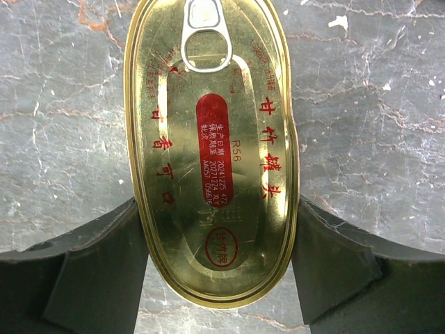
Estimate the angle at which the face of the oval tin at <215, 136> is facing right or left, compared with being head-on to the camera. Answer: Left by 3°
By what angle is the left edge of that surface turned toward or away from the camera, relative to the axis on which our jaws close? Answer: Away by 2°
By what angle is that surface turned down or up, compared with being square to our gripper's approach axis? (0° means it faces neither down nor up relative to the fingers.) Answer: Up by 44°
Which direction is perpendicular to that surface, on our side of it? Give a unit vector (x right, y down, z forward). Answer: x=-0.02, y=0.12, z=-0.99
